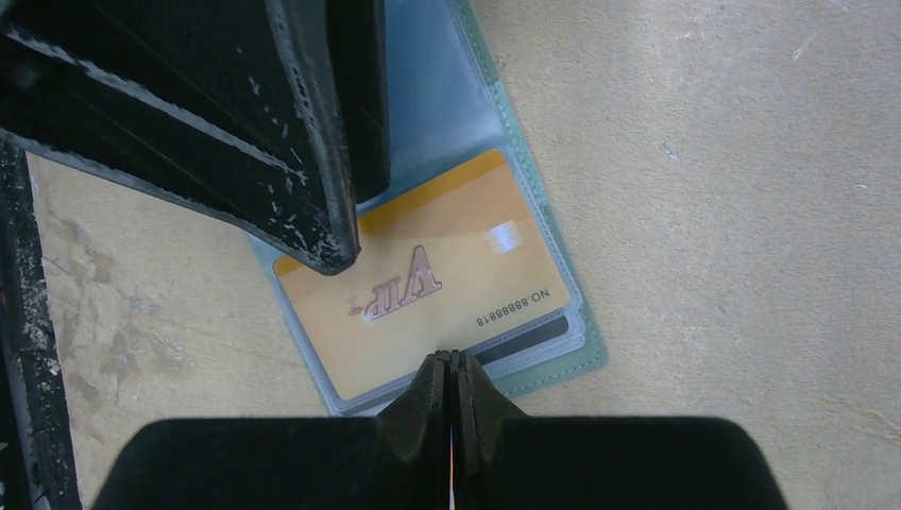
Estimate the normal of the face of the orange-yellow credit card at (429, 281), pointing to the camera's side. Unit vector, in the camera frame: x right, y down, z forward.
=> [-0.13, 0.14, -0.98]
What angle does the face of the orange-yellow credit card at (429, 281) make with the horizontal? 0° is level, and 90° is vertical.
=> 1°.
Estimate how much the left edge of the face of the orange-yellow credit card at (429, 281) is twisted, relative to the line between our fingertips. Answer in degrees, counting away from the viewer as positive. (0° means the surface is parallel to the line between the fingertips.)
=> 7
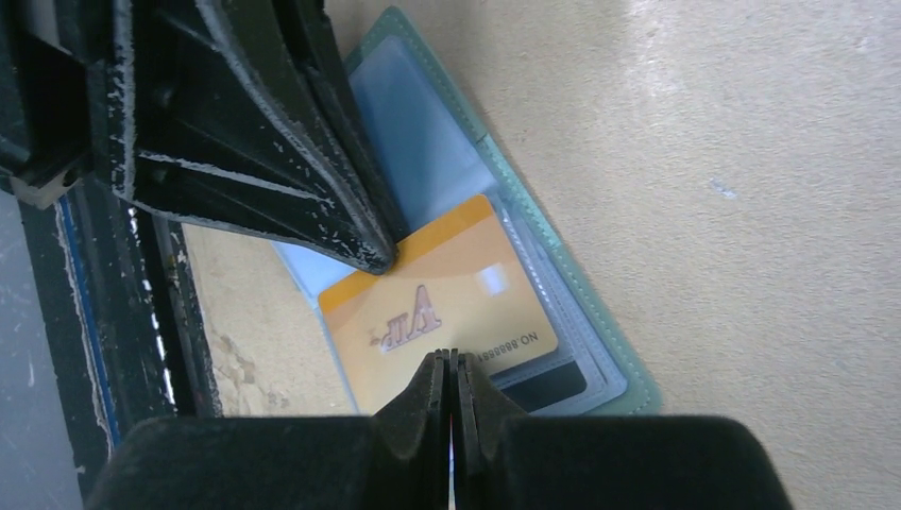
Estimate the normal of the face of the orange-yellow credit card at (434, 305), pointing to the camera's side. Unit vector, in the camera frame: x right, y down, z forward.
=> [-0.42, 0.07, -0.90]
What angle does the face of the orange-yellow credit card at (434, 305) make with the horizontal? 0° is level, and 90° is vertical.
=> 2°.
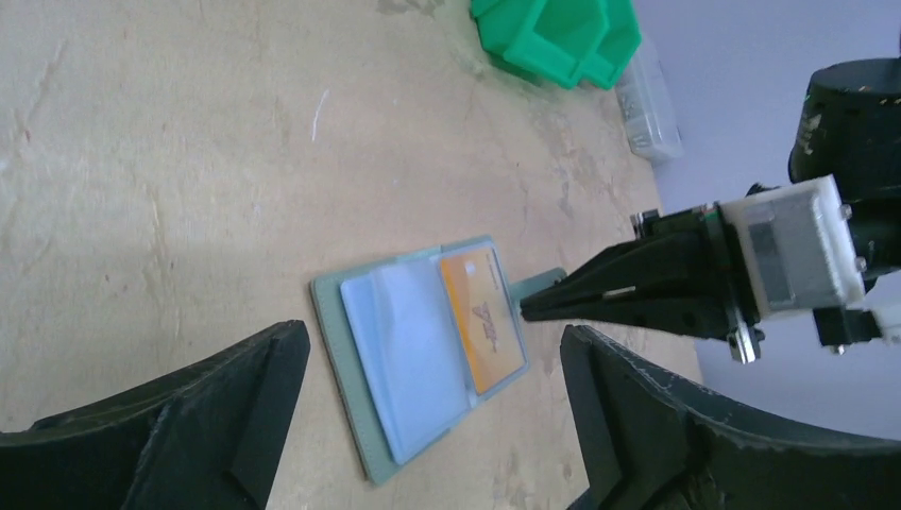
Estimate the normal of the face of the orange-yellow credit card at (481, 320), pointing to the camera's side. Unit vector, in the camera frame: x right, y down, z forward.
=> [0.75, -0.20, -0.64]
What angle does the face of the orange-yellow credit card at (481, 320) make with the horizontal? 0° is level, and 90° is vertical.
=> 1°.
